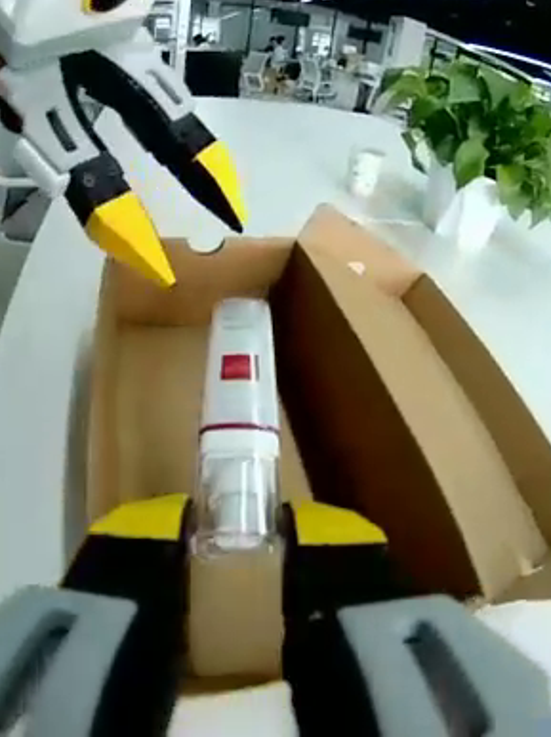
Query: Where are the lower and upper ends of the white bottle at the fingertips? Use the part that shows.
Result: (239, 556) and (242, 298)
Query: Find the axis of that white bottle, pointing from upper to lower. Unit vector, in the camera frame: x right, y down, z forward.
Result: x=0.05, y=0.75, z=-0.66
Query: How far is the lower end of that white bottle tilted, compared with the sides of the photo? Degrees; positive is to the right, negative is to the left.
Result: -1
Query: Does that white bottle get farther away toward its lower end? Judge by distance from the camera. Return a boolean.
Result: False
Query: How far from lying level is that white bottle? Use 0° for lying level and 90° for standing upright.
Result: 2 degrees
